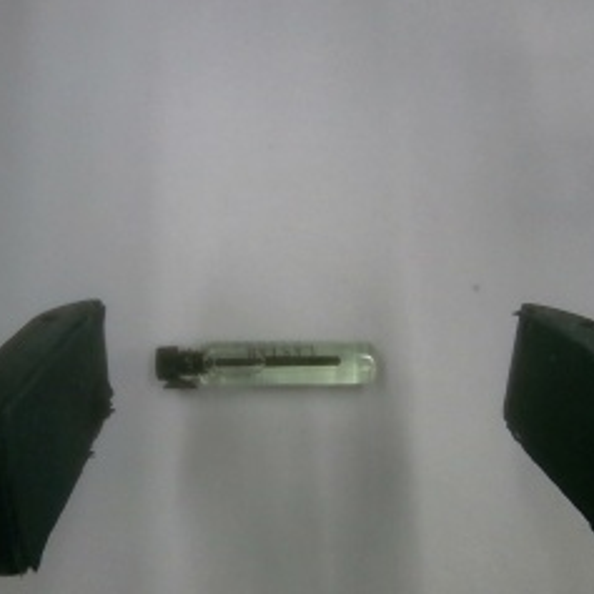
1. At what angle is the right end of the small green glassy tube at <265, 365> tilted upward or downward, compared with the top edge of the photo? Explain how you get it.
Ends: right <373, 362>; left <156, 367>
Result: 1° up
